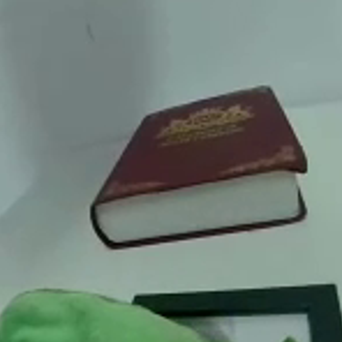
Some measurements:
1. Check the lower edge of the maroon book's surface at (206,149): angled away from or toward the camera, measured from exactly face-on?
toward
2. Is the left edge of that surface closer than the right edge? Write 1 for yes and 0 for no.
0
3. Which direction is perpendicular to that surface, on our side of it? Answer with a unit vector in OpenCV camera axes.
(-0.28, -0.88, -0.39)
